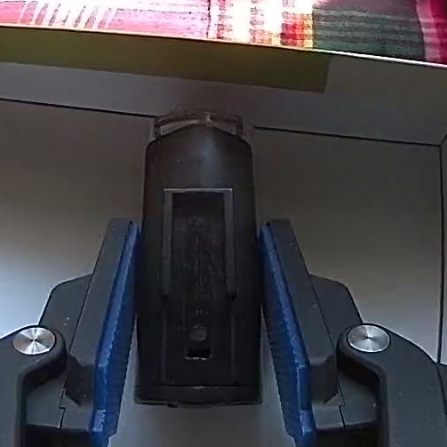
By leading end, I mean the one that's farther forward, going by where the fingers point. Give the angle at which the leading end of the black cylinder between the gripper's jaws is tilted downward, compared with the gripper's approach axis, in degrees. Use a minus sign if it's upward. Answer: -46
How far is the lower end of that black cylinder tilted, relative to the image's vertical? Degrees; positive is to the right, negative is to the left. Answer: -1
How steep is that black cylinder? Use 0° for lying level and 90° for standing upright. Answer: 4°
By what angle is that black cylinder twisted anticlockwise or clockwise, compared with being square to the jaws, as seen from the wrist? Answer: clockwise by 1°
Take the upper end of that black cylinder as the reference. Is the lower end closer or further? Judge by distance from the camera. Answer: closer
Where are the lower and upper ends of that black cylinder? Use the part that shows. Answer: [197, 407] and [200, 112]
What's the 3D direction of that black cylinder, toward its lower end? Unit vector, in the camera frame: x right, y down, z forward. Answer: x=0.01, y=0.96, z=-0.28
